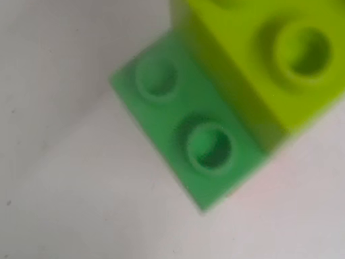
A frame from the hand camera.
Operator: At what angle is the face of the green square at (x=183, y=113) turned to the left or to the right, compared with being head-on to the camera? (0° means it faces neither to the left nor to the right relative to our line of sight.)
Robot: 5° left
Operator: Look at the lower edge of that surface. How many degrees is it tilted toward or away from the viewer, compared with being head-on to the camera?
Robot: 6° toward
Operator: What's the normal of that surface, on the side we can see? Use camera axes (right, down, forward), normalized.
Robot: x=-0.11, y=-0.07, z=-0.99
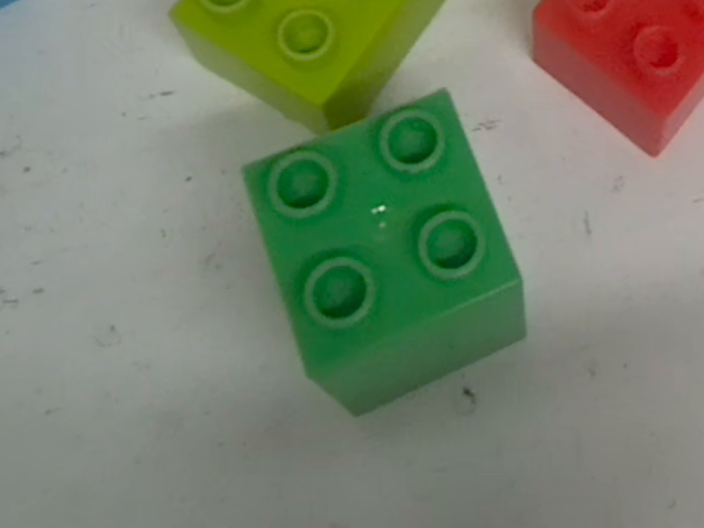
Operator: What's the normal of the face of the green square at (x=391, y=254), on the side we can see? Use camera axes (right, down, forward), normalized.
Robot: x=-0.16, y=-0.26, z=-0.95
